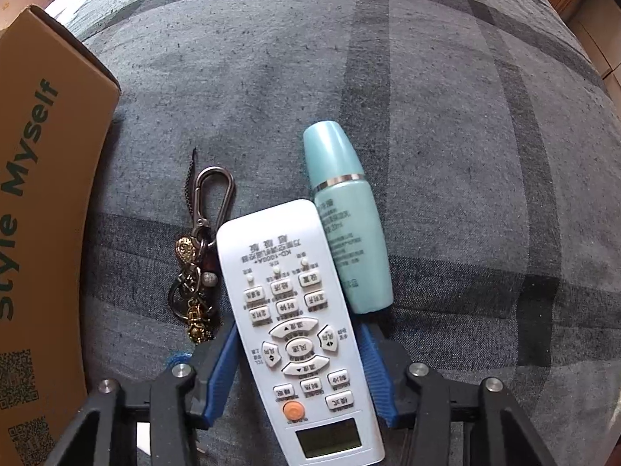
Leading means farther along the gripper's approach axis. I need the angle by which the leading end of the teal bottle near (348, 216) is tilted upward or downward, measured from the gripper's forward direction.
68° upward
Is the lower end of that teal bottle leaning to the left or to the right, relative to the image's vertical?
To the right
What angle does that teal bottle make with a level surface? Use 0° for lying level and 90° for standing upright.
2°
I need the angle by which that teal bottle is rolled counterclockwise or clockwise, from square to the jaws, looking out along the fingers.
15° counterclockwise
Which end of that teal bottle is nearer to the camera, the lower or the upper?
The lower end
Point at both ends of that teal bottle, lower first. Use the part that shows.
(373, 312) and (318, 122)
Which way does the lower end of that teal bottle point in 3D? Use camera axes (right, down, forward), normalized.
[0.25, 0.95, -0.18]
